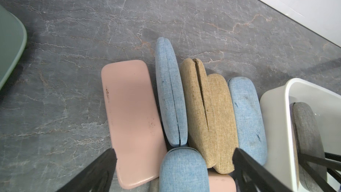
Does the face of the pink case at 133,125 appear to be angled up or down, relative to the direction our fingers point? up
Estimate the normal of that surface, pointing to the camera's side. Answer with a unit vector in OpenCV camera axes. (0.23, -0.16, -0.96)
